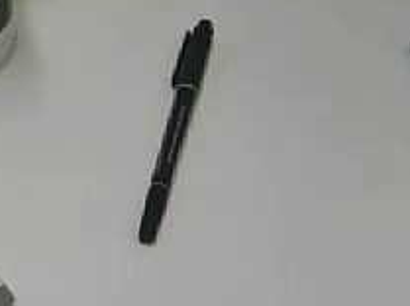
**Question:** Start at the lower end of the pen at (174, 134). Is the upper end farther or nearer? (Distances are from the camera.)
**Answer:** Farther

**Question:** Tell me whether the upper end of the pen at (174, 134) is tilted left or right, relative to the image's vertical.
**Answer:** Right

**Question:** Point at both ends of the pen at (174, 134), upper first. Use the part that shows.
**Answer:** (203, 19) and (145, 244)

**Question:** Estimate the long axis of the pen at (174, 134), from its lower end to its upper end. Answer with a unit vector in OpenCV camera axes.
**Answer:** [0.15, -0.73, 0.67]

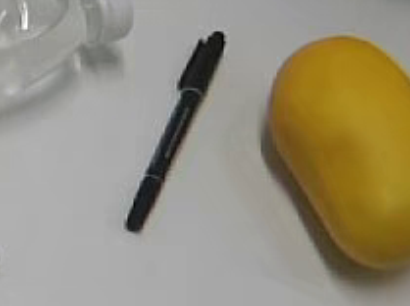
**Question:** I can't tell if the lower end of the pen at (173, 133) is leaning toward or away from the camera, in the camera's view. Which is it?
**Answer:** Toward

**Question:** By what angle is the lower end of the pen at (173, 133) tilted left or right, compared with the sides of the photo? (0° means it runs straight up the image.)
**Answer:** 23 degrees left

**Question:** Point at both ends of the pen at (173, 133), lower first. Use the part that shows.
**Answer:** (132, 231) and (217, 31)

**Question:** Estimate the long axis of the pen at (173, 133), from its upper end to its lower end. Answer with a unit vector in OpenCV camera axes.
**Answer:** [-0.25, 0.67, -0.70]

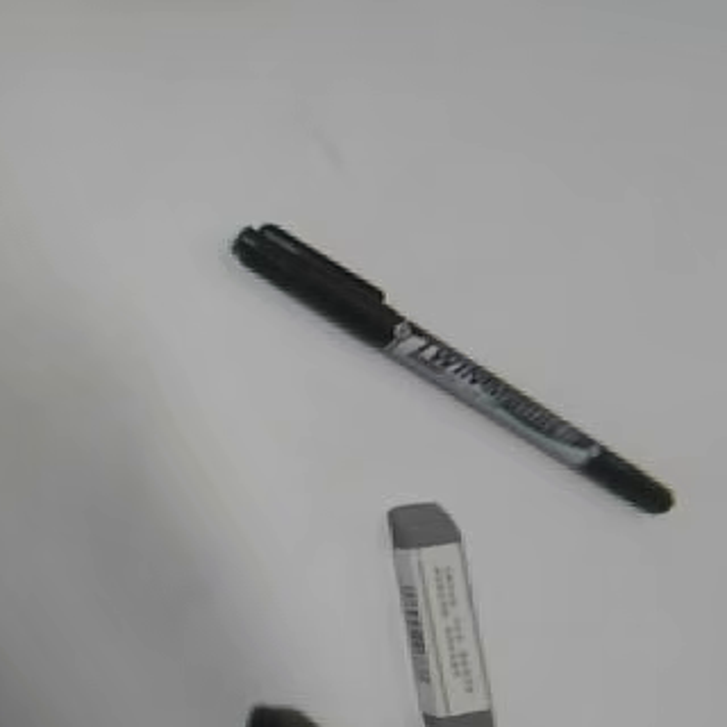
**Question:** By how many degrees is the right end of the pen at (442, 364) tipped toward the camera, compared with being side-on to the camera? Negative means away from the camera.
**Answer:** -20

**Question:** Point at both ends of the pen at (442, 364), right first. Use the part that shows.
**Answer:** (667, 511) and (241, 233)

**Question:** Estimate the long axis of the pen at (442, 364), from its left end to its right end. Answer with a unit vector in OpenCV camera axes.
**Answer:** [0.79, 0.55, 0.28]

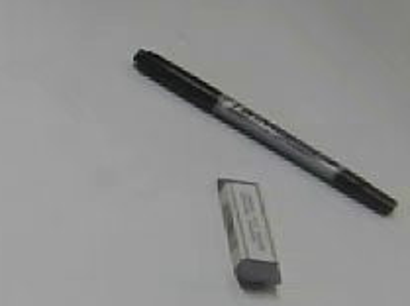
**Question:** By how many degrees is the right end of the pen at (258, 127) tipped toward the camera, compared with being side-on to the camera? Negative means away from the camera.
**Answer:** 10

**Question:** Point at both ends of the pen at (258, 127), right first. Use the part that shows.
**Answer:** (393, 209) and (135, 54)

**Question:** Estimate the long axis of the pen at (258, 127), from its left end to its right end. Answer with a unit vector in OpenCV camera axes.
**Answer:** [0.80, 0.56, -0.19]

